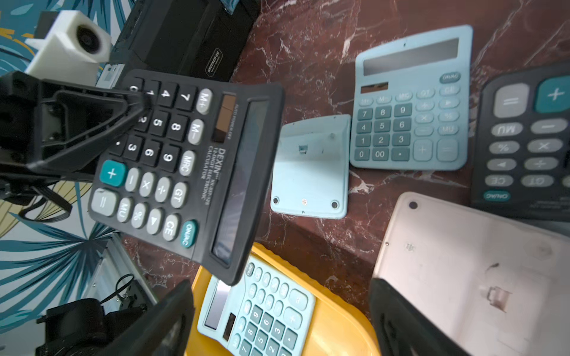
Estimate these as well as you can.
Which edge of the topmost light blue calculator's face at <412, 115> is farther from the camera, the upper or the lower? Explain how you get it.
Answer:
Normal (right, down, forward): [-0.52, -0.14, -0.85]
Result: The upper edge
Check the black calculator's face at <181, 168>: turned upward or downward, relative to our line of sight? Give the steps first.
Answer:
Normal (right, down, forward): [-0.20, -0.10, -0.98]
Result: Upward
